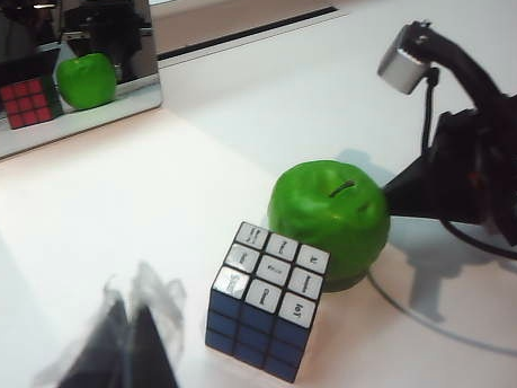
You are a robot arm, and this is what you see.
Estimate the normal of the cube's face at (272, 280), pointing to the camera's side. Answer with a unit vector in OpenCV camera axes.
x=0.13, y=-0.71, z=-0.69
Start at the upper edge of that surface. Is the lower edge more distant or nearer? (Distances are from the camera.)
Nearer
